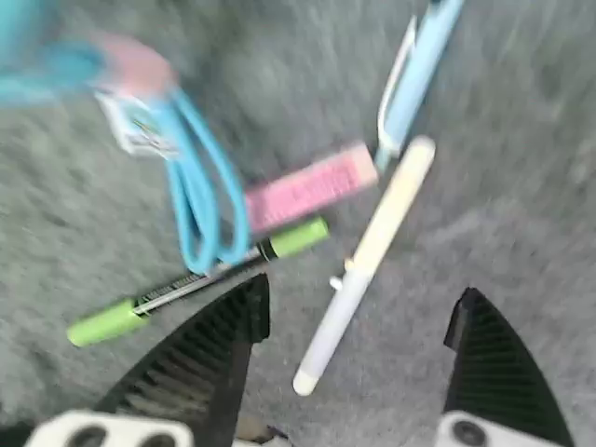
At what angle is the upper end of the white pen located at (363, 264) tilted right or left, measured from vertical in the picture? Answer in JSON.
{"direction": "right", "degrees": 27}
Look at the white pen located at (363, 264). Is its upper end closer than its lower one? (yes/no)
yes
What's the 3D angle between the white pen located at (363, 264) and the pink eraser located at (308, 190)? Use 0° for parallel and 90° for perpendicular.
44°
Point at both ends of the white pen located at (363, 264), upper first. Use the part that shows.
(427, 137) and (299, 394)
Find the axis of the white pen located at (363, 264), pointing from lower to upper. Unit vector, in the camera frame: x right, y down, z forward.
(0.36, -0.86, -0.36)
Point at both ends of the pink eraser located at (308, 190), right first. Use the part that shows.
(373, 161) and (245, 217)
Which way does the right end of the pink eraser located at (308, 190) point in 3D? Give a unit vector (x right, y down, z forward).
(0.91, -0.39, -0.17)
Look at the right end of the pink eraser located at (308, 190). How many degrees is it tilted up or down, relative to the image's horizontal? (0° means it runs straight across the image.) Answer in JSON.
{"direction": "up", "degrees": 24}
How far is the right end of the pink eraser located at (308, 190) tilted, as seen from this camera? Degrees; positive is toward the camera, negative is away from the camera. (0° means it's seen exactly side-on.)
7
